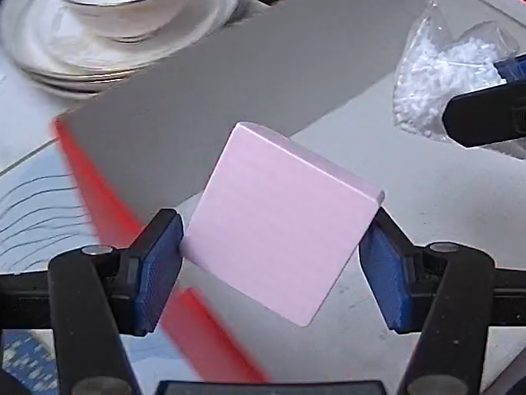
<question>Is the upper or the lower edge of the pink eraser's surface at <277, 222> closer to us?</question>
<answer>Upper.</answer>
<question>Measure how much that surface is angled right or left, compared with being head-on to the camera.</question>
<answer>17° left.</answer>
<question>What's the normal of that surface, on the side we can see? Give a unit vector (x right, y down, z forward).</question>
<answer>x=-0.31, y=0.17, z=-0.94</answer>
